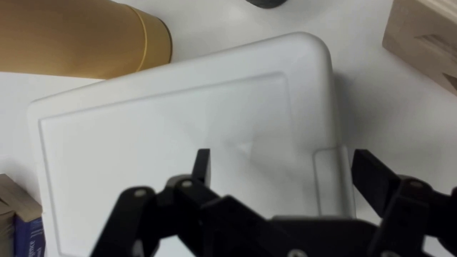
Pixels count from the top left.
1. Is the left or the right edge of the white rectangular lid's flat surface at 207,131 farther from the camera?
left
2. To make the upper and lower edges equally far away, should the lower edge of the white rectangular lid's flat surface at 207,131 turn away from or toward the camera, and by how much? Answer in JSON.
{"turn": "toward", "degrees": 8}
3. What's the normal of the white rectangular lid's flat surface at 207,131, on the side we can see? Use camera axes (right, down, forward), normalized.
[-0.41, 0.11, -0.91]
